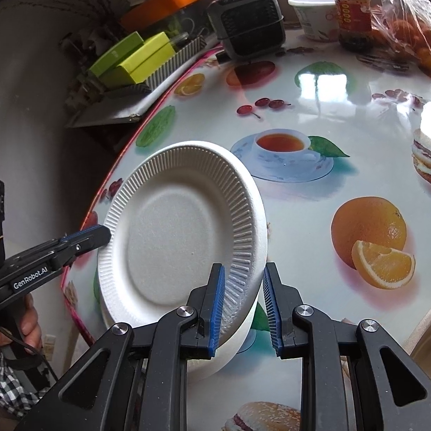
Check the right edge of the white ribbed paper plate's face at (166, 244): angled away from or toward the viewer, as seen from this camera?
toward the viewer
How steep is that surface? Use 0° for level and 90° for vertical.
8 degrees
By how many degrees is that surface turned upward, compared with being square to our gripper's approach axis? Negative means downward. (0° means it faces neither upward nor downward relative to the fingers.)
32
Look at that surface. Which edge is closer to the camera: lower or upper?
the lower edge
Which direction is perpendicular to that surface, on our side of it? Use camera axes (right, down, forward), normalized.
x=-0.50, y=-0.27, z=-0.82
